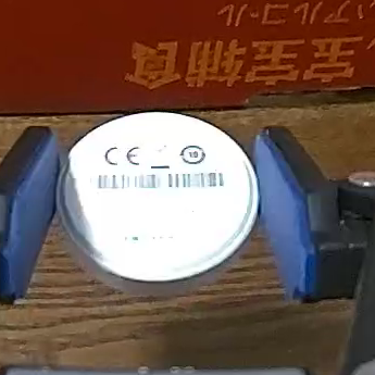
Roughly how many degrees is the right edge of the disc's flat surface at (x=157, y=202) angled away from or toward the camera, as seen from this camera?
1° away from the camera
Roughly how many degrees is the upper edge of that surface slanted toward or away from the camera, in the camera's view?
25° away from the camera
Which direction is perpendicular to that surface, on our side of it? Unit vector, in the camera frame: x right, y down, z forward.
[0.04, -0.45, -0.89]
